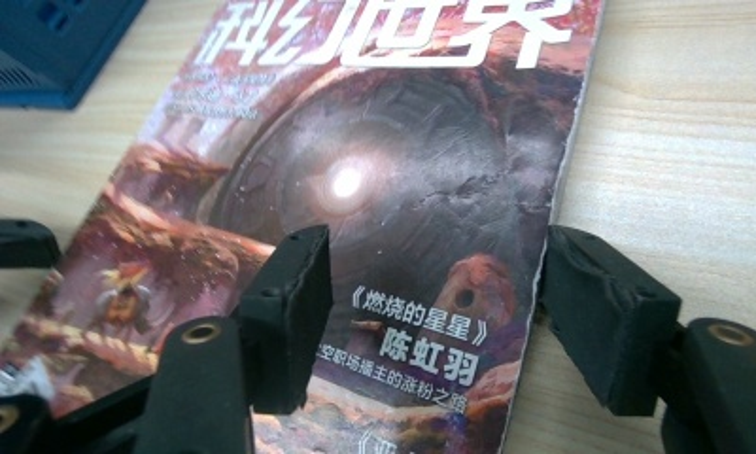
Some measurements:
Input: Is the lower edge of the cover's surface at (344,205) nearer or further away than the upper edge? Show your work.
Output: Normal (right, down, forward): x=-0.37, y=-0.41, z=-0.84
Result: Nearer.
